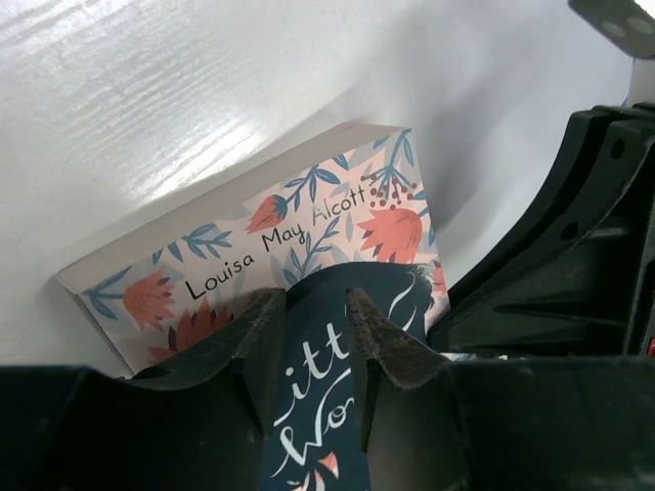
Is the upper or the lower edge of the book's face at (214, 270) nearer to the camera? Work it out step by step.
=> Normal (right, down, forward): [0.61, 0.19, -0.77]
Result: the upper edge
